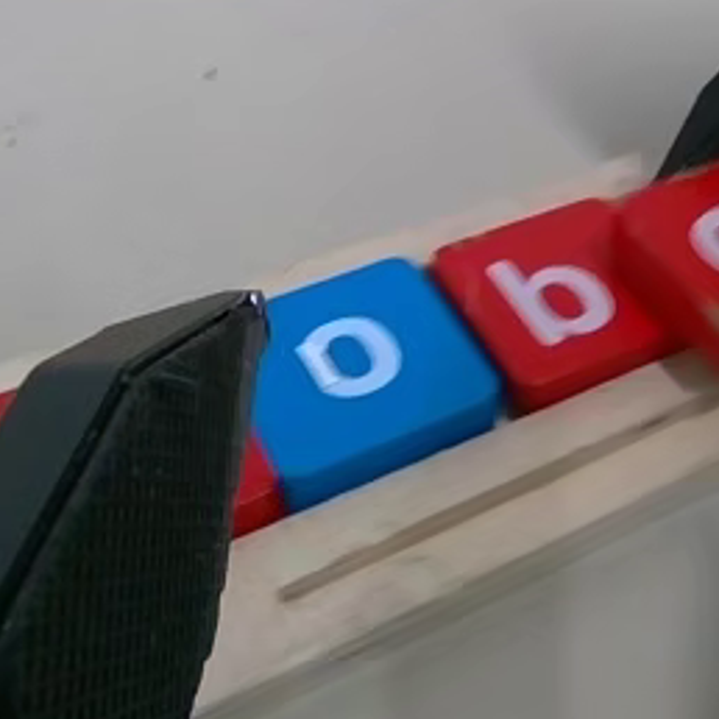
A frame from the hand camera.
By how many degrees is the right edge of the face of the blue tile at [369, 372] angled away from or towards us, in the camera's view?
Towards by 3°
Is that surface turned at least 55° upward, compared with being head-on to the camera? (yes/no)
No
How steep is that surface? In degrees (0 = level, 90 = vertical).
1°
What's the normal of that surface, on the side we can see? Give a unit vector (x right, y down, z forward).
x=-0.05, y=-0.68, z=-0.73
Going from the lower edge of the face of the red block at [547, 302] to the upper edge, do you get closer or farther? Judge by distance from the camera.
Farther
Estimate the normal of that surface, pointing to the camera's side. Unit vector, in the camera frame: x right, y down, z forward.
x=-0.06, y=-0.63, z=-0.77
